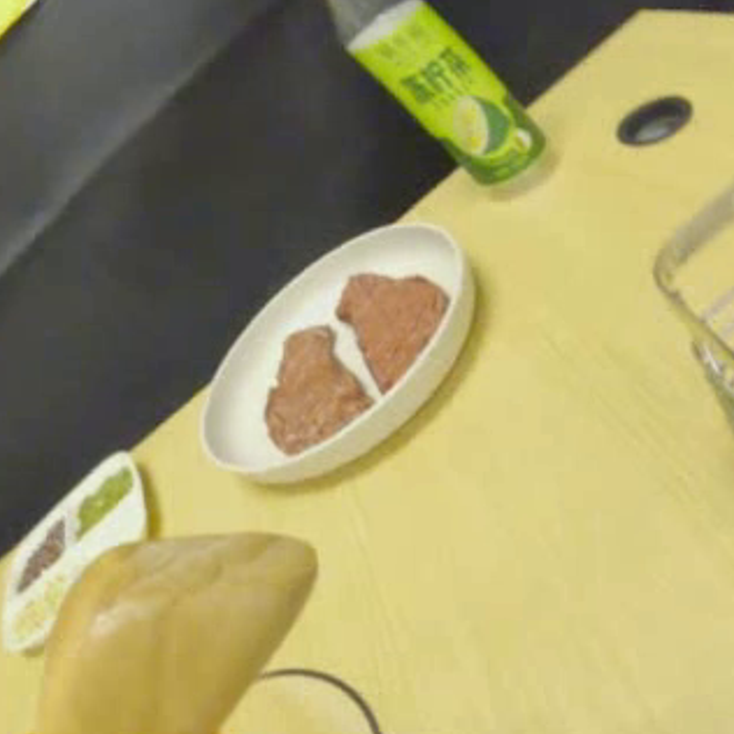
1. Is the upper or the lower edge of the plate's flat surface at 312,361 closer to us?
lower
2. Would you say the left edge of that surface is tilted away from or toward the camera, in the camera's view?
away
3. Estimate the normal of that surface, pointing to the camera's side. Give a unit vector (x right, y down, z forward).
(-0.58, -0.59, -0.56)
